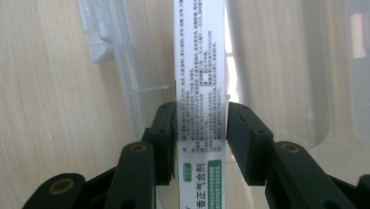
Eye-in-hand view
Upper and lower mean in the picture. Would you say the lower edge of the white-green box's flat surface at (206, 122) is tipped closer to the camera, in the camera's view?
No.
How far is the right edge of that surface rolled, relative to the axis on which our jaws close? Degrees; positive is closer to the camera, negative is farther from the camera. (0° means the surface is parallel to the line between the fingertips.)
-1
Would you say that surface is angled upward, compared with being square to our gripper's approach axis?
Yes.
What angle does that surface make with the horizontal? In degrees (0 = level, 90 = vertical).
4°.
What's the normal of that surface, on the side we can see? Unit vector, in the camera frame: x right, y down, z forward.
(0.02, 0.08, -1.00)
